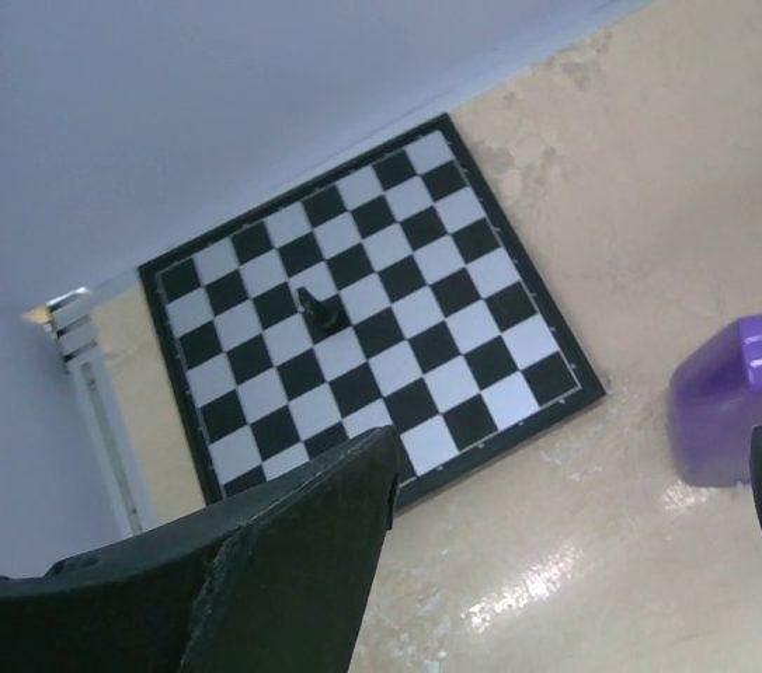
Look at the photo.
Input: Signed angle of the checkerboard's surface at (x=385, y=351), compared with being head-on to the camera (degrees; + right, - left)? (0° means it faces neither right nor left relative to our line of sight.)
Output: -25
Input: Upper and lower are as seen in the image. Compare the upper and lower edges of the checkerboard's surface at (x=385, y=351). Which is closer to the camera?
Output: Lower
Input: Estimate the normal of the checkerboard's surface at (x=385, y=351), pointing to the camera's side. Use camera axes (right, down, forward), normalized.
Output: (-0.41, -0.32, -0.85)
